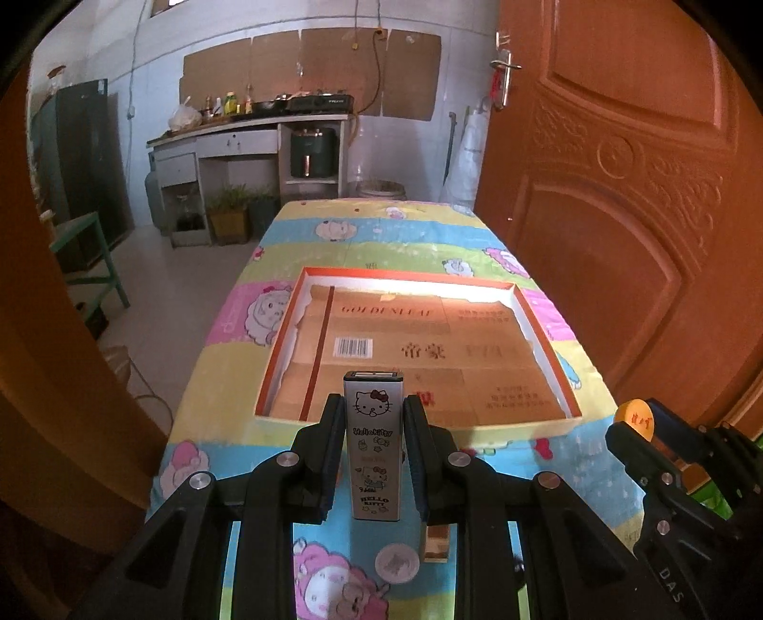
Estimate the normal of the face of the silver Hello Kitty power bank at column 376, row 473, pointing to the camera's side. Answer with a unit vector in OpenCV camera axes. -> (-0.05, 0.06, -1.00)
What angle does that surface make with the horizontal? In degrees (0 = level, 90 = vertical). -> 56 degrees
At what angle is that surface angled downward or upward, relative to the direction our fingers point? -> 9 degrees up
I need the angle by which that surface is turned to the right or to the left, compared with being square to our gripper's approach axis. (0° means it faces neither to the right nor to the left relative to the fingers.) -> 5 degrees left
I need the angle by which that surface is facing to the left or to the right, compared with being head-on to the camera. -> 5 degrees left
